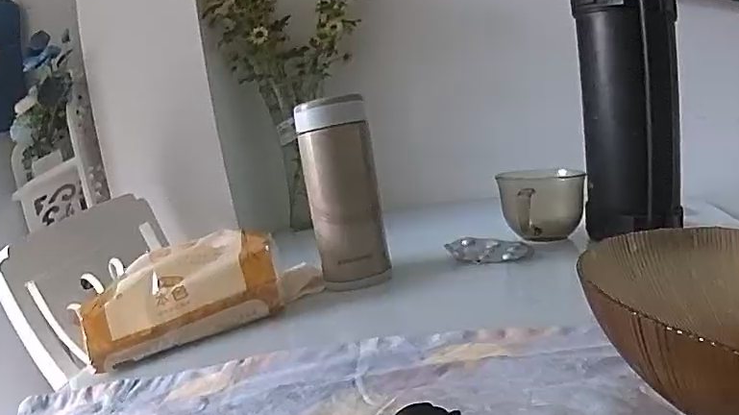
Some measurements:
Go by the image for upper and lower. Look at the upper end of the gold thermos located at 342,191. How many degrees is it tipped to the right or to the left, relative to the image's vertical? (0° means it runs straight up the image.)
9° left.
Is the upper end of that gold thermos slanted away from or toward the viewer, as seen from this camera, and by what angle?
3° toward.
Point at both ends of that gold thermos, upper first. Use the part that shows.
327,97 and 358,287
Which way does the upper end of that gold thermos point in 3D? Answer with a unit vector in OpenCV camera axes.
[-0.16, -0.98, -0.09]
